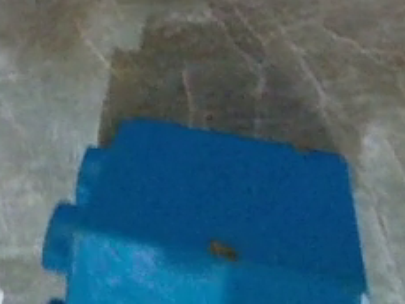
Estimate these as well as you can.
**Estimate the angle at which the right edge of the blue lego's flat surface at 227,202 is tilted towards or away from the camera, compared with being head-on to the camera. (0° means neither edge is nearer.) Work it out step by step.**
Normal (right, down, forward): x=0.09, y=-0.68, z=-0.72
Result: away from the camera by 8 degrees

